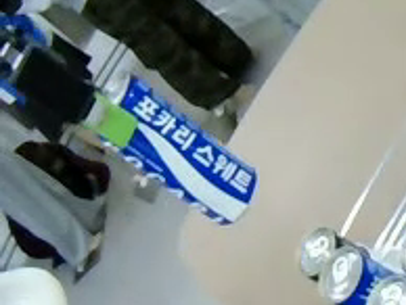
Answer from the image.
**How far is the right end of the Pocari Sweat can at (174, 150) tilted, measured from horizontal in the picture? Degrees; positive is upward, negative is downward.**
-37

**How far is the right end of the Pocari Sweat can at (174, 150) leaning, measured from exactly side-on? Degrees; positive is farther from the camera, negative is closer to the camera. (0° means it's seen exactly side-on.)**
23

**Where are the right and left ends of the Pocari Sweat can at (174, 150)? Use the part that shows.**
(249, 204) and (102, 94)

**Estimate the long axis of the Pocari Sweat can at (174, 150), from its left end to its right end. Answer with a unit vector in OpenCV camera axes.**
[0.74, 0.52, 0.42]

